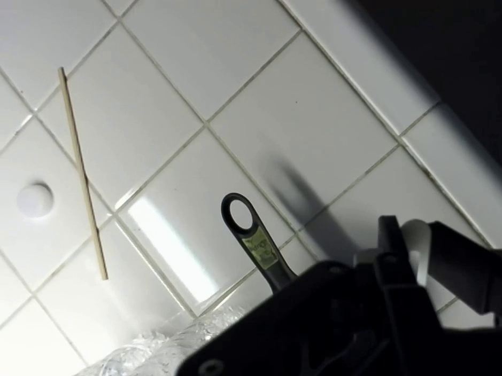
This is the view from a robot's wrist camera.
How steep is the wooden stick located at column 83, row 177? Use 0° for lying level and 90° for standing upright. 1°
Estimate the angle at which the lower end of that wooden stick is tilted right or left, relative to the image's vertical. right by 12°
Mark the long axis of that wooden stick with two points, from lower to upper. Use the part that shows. column 105, row 280 and column 59, row 67
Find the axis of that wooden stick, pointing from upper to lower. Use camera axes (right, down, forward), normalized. (0.19, 0.98, -0.05)
